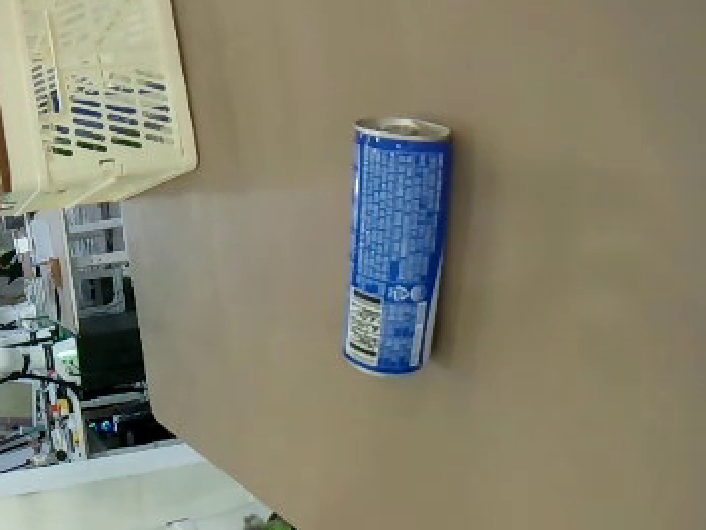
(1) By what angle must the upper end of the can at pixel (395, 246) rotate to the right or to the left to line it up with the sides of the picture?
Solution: Turn it to the left by 3 degrees
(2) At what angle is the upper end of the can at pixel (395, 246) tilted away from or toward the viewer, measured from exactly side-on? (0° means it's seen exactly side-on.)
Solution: Toward the viewer by 17 degrees
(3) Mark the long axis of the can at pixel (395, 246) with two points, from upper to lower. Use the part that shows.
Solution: (398, 117) and (386, 374)
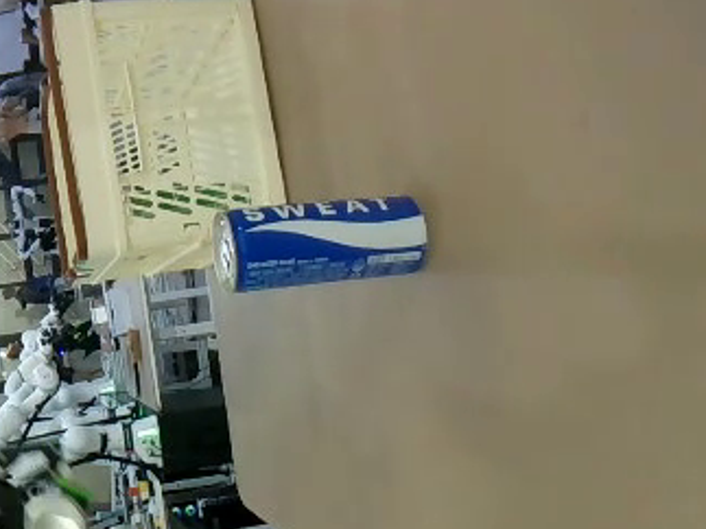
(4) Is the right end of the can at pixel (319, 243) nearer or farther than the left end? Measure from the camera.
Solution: Farther
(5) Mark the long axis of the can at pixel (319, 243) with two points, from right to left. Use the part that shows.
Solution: (426, 232) and (213, 257)
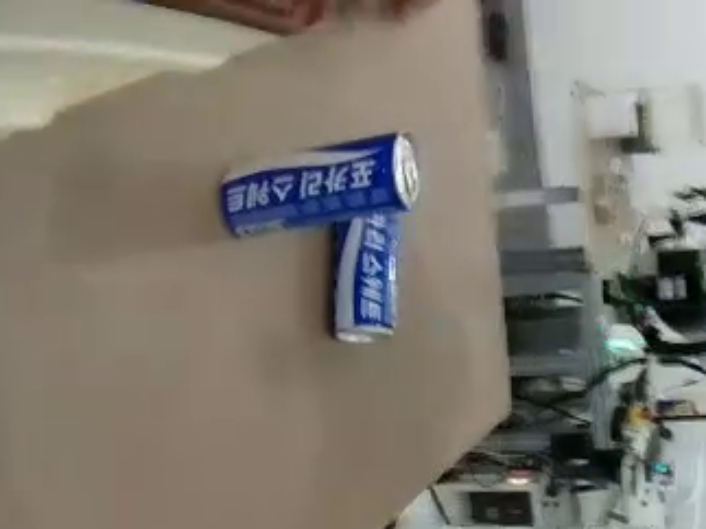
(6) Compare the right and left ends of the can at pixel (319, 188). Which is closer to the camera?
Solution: The right end
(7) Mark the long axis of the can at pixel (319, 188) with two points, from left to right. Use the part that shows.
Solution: (221, 209) and (417, 171)
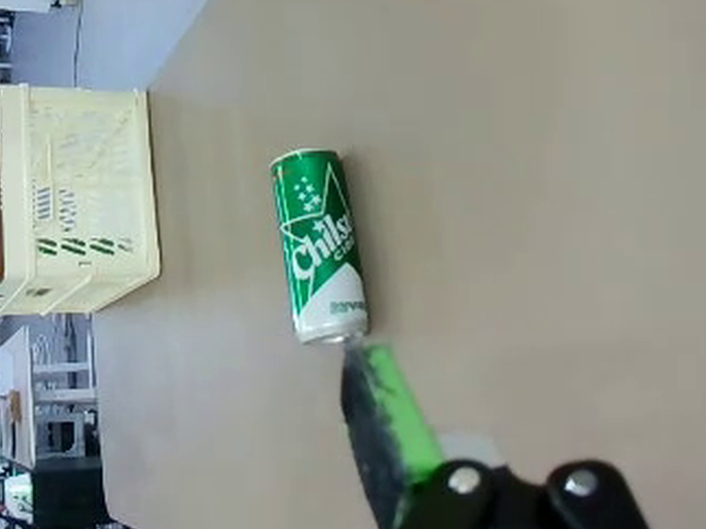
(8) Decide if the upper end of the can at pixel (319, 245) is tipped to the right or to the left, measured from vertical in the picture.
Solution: To the left
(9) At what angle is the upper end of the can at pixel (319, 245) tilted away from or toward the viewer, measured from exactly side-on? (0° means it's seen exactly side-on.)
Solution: Away from the viewer by 12 degrees
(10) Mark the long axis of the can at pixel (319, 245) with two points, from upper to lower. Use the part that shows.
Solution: (299, 150) and (338, 340)
